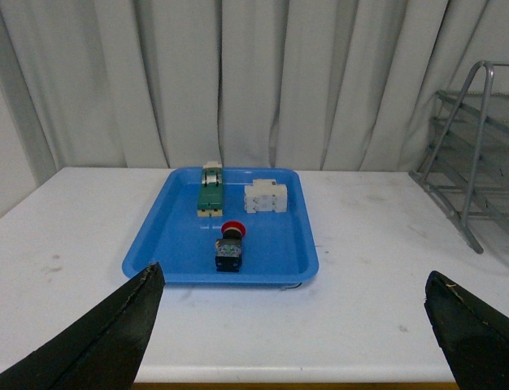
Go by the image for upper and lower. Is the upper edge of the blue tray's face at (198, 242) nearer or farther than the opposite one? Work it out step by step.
Normal (right, down, forward): (0.01, -0.86, -0.51)
Result: Farther
